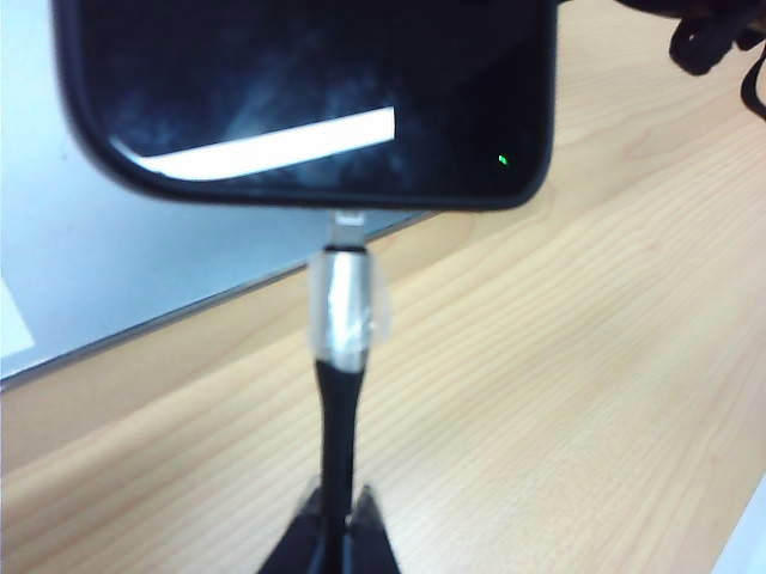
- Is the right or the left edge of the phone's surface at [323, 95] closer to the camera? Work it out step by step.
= Normal (right, down, forward): x=0.51, y=0.10, z=-0.86
Result: Left
